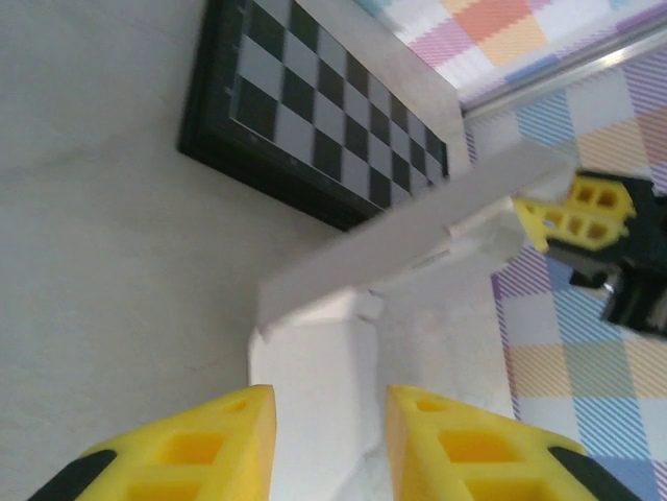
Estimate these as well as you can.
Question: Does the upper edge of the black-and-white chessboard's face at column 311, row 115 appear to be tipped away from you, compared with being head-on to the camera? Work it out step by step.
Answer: Normal (right, down, forward): x=0.75, y=-0.20, z=-0.63
Result: yep

